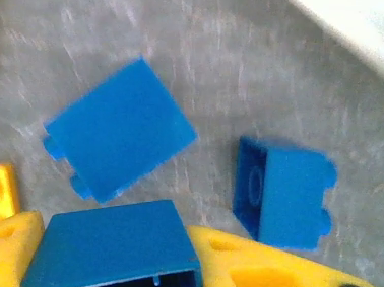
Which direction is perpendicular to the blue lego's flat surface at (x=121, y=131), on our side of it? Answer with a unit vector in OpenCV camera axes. x=0.14, y=0.14, z=-0.98
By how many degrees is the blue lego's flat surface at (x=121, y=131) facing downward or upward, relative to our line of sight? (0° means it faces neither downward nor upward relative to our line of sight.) Downward by 6°.
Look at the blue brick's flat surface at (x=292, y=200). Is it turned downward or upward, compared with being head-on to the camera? Downward.
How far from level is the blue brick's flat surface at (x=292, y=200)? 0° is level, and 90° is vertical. 2°.
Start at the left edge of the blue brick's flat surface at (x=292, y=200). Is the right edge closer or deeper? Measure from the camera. Deeper.
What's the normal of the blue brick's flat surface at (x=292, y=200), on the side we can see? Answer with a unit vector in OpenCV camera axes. x=0.19, y=0.13, z=-0.97
